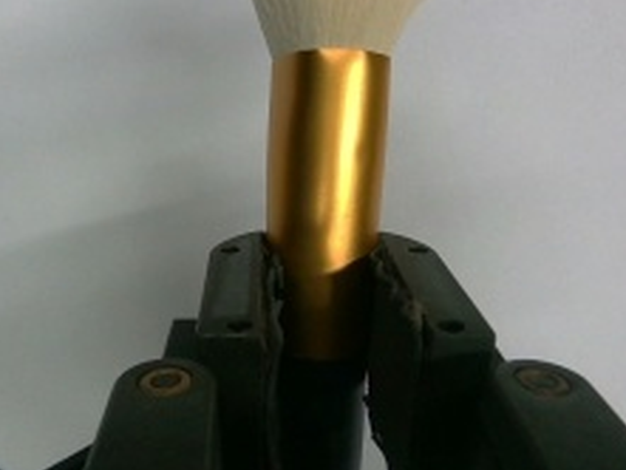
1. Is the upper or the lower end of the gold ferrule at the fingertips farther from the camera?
Lower
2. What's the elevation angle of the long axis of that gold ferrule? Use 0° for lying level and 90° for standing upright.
29°
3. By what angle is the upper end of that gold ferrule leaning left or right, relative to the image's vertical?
Right by 1°
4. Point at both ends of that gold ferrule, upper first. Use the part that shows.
(329, 49) and (324, 358)
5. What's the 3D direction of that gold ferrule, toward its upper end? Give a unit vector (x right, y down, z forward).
[0.01, -0.95, -0.32]
